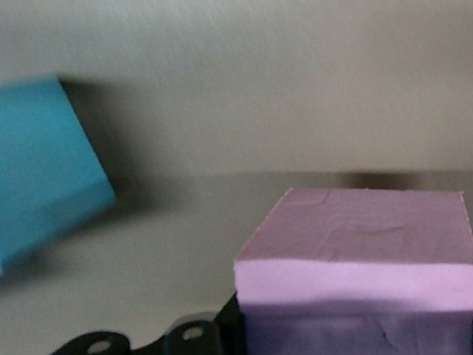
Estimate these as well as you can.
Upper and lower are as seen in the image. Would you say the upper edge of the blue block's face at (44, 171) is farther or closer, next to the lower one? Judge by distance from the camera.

Farther

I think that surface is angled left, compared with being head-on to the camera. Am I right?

No

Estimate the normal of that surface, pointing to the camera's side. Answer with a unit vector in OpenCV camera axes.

x=0.85, y=-0.27, z=-0.45

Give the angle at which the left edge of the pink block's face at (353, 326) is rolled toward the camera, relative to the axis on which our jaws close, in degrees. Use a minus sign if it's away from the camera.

-1

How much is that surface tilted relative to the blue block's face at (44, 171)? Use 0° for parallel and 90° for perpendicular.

87°

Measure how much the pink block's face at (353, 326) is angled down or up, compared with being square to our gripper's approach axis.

4° down

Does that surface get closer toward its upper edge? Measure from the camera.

Yes

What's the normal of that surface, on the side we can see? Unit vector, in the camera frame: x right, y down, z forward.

x=-0.33, y=0.26, z=-0.91

